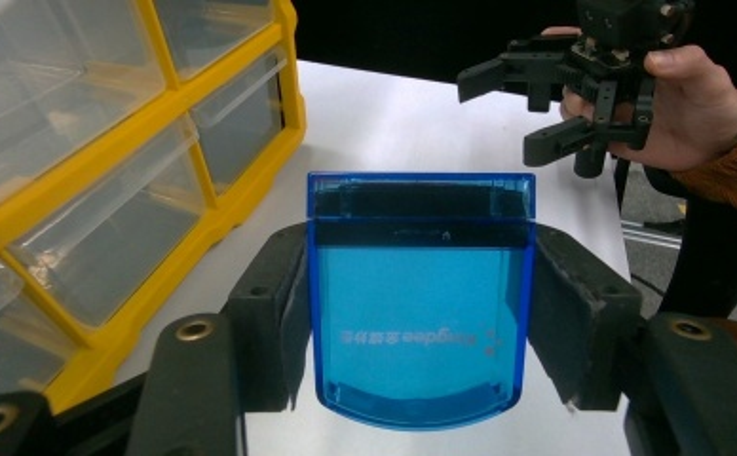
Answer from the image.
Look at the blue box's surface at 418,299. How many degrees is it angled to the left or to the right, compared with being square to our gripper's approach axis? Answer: 1° to the right
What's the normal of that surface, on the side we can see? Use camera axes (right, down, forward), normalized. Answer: x=0.00, y=0.00, z=-1.00
